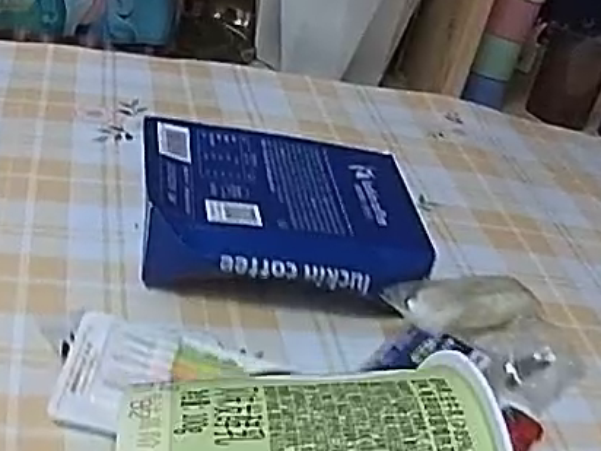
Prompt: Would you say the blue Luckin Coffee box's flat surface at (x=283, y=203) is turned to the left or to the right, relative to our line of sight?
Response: Right

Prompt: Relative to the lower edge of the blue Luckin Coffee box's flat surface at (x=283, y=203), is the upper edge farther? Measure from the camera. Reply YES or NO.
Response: YES

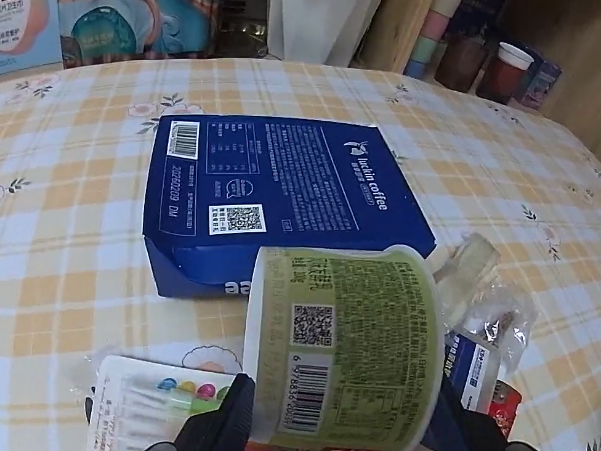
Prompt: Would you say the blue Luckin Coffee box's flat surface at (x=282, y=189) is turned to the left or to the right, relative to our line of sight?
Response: Right

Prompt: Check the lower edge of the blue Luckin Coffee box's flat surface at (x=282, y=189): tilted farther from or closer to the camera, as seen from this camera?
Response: Closer

